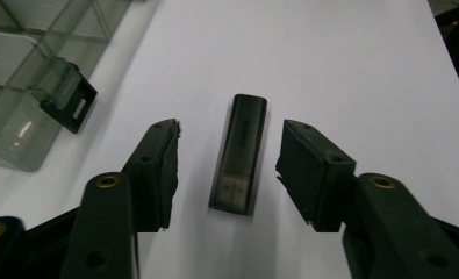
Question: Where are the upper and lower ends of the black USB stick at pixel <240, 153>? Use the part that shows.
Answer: <252, 95> and <227, 212>

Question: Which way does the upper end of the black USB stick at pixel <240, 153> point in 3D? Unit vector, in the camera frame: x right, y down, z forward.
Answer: (0.21, -0.87, 0.44)

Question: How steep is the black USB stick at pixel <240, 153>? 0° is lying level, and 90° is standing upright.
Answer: 3°.

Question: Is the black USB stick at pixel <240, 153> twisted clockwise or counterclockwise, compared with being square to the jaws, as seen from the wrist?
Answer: Clockwise.

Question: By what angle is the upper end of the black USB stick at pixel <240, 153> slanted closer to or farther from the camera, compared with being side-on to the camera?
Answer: 25° farther from the camera.

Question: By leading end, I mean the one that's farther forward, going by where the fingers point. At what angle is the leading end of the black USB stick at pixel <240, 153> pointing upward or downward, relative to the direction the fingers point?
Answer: 46° upward.

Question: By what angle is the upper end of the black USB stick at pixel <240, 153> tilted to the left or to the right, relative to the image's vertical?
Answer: 12° to the right.

